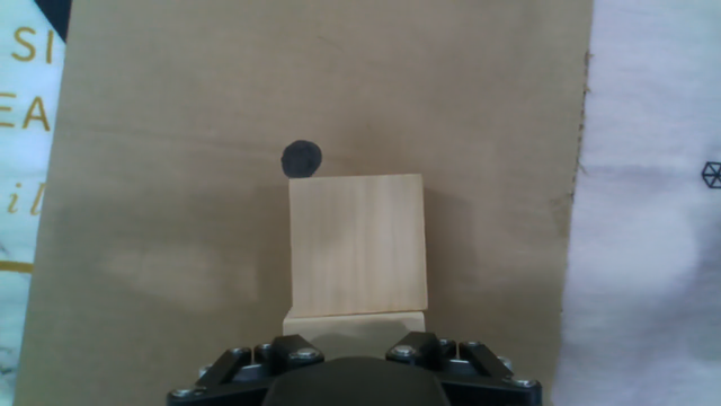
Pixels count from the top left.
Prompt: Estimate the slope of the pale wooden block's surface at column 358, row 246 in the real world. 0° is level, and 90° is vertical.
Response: 9°

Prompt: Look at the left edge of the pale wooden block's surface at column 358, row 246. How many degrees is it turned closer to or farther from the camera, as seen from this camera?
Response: 3° closer

